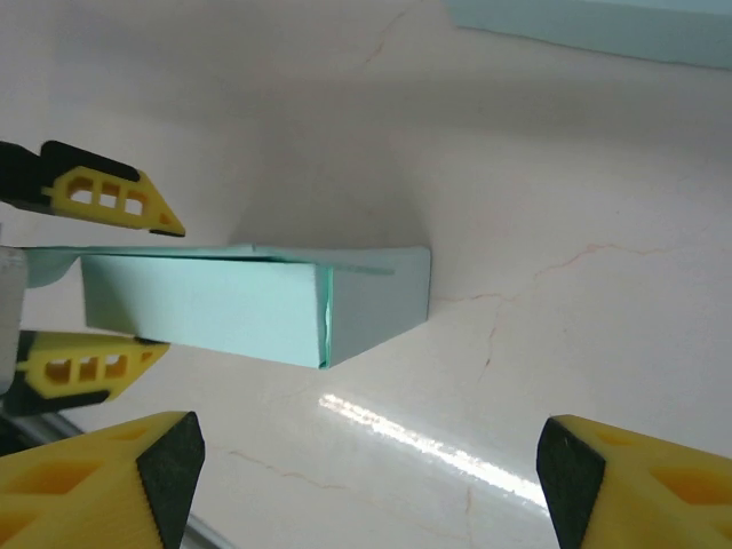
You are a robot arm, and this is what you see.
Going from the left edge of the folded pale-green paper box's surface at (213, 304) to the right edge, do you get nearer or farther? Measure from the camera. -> nearer
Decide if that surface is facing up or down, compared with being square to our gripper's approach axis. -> up
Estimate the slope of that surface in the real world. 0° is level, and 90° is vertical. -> 11 degrees
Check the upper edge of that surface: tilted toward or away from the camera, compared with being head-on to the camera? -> toward
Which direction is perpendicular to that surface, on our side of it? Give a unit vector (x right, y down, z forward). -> [-0.46, 0.20, -0.87]
